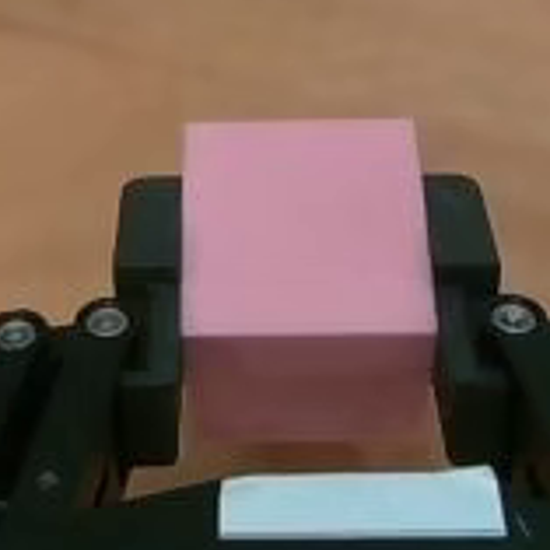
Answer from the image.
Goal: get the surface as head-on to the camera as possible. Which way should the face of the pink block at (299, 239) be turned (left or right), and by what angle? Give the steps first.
Normal (right, down, forward): [-0.02, -0.62, -0.78]
Result: turn it right by 1°
